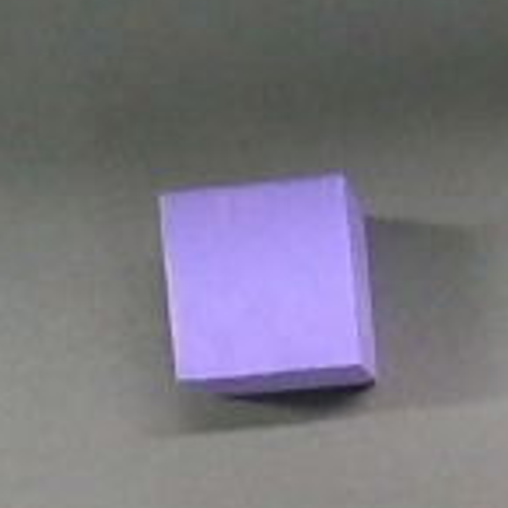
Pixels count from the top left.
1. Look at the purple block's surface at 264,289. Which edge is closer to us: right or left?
Right
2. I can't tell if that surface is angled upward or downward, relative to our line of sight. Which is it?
Up
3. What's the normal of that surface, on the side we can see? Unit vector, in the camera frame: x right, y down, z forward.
[-0.15, -0.19, -0.97]
